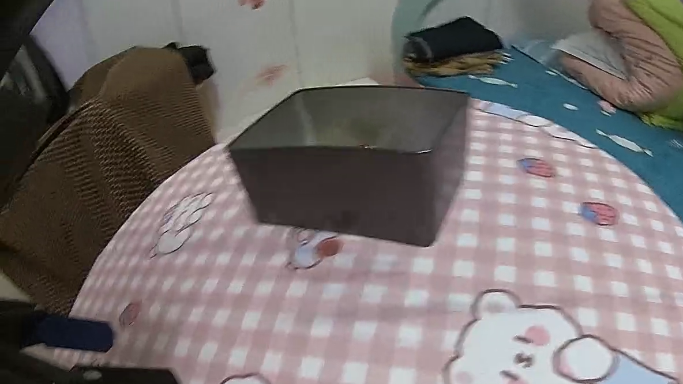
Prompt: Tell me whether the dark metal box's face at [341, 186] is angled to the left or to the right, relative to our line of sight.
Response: Left

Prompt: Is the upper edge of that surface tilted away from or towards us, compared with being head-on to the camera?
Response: Towards

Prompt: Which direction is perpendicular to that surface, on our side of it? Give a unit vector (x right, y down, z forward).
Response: [-0.43, 0.60, -0.67]

